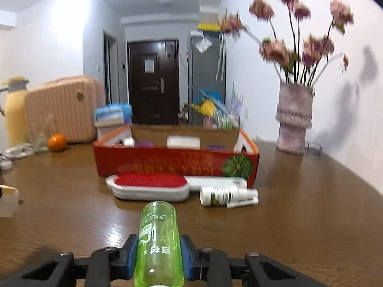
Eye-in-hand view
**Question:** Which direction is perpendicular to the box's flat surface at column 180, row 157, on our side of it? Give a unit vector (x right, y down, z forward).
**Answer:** x=-0.07, y=0.28, z=-0.96

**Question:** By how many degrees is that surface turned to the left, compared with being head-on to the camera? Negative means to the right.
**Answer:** 7

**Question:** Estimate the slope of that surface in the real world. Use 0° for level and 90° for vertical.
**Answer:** 88 degrees

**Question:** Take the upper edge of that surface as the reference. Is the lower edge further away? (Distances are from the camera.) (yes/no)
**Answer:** Yes

